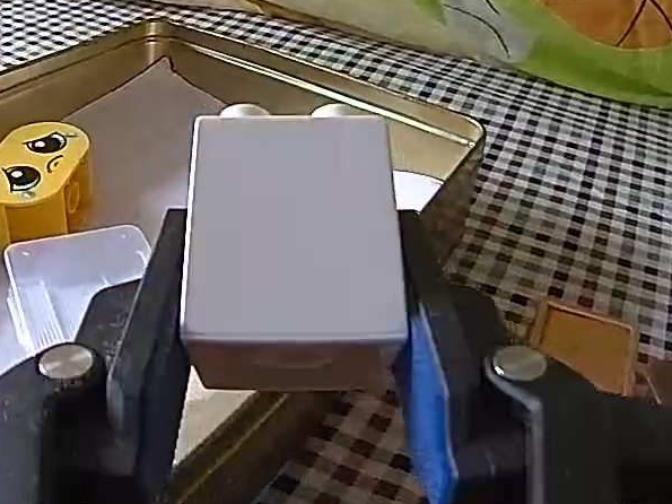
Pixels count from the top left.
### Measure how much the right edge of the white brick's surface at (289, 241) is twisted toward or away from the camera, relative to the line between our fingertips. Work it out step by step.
Normal (right, down, forward): [0.07, -0.39, -0.92]
Line between the fingertips: [1.00, -0.01, 0.07]
Result: 0 deg

